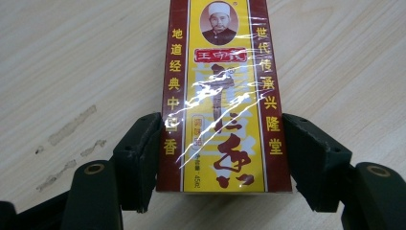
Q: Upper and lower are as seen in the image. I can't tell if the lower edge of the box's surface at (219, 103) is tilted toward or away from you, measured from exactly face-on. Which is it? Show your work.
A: Normal (right, down, forward): (-0.03, -0.34, -0.94)
Result: toward
